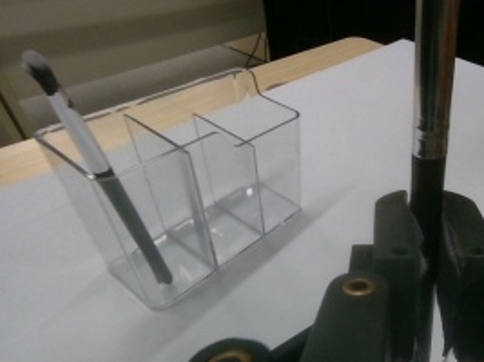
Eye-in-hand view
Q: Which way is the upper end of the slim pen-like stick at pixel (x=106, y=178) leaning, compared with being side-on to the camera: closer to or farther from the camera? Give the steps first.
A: Ends: upper (x=28, y=51); lower (x=169, y=283)
Axis, lower to upper (right, down, forward): [-0.17, -0.72, -0.67]
Result: Closer to the camera
